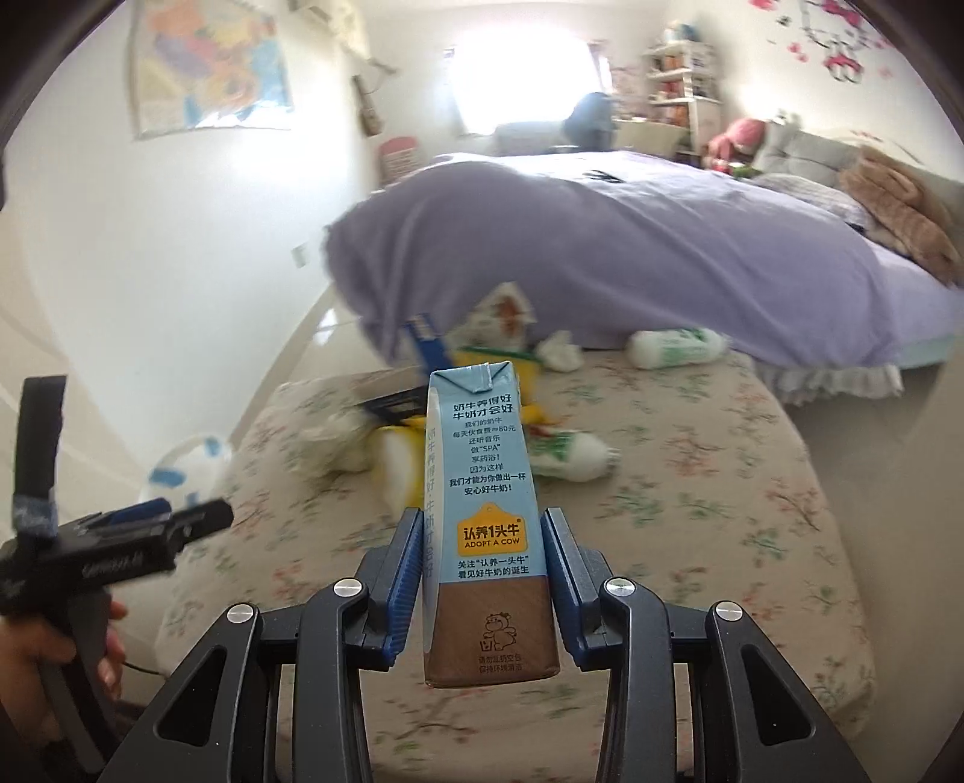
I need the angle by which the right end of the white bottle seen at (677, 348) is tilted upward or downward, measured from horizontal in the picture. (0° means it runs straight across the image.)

Up by 6°.

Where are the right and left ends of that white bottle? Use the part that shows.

(729, 343) and (626, 353)

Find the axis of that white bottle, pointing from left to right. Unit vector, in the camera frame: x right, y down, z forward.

[0.98, -0.15, -0.09]

